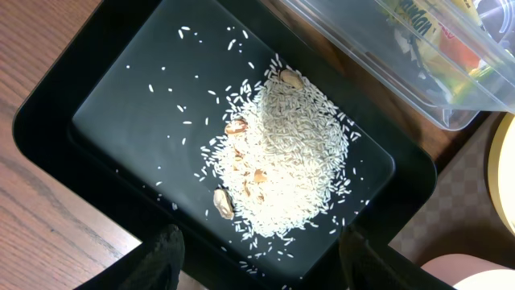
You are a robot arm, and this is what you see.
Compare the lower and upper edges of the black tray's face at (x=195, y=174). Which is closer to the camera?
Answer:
Upper.
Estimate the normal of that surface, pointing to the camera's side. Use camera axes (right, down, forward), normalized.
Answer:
x=0.04, y=0.12, z=-0.99
